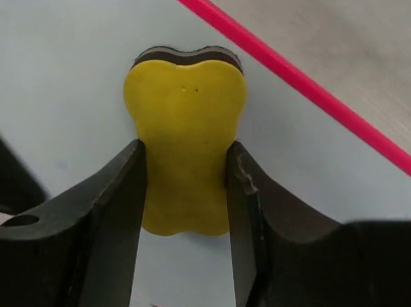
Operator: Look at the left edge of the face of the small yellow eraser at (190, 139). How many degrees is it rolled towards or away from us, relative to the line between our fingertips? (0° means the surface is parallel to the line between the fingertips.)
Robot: 0 deg.
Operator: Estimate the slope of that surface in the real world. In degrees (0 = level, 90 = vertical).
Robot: 34 deg.
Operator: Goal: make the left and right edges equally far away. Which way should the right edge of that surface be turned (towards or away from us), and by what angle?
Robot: Turn it away from us by 3 deg.
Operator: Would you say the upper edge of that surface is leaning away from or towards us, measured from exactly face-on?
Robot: Towards us.
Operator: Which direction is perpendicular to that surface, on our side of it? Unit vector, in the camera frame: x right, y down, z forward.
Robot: x=-0.01, y=0.53, z=-0.85
